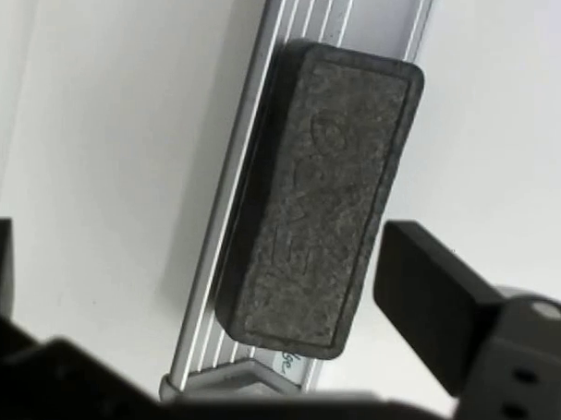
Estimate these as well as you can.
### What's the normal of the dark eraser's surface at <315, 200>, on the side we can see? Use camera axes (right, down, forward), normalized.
(0.31, 0.22, -0.92)

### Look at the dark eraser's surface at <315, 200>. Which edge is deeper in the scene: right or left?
right

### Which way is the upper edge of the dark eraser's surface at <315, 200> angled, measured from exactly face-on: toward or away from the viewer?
toward

